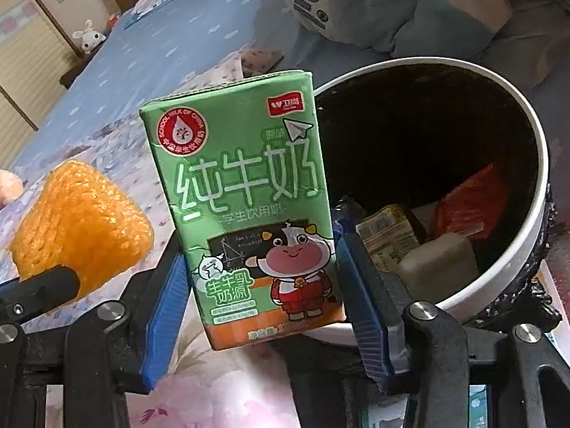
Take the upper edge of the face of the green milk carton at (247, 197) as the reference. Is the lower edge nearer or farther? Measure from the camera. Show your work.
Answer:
Normal (right, down, forward): x=0.18, y=0.37, z=-0.91
Result: Farther
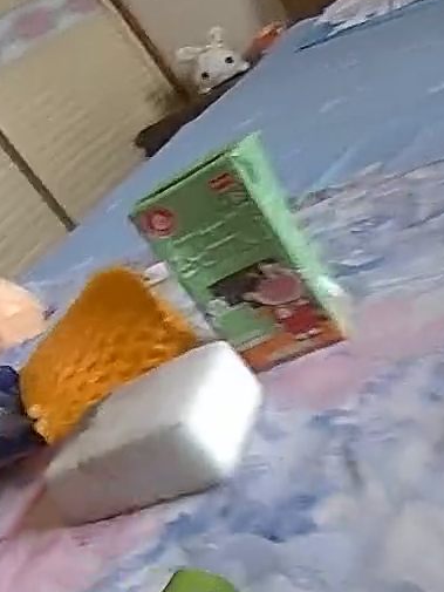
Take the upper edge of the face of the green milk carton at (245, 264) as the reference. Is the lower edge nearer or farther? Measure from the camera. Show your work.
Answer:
Normal (right, down, forward): x=-0.24, y=0.46, z=-0.85
Result: Farther
